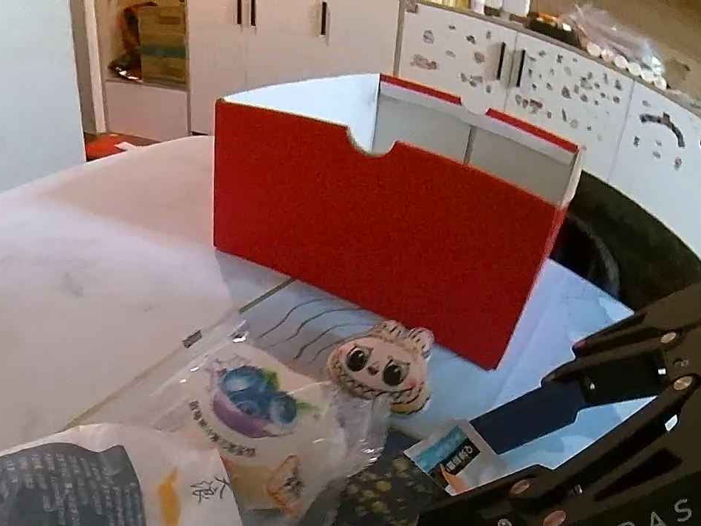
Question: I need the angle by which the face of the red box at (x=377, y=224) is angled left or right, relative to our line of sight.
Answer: left by 23 degrees

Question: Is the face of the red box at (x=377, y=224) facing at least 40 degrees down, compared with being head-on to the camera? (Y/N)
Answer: N

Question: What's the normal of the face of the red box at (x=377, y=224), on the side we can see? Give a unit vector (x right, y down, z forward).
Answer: x=-0.42, y=0.34, z=-0.84

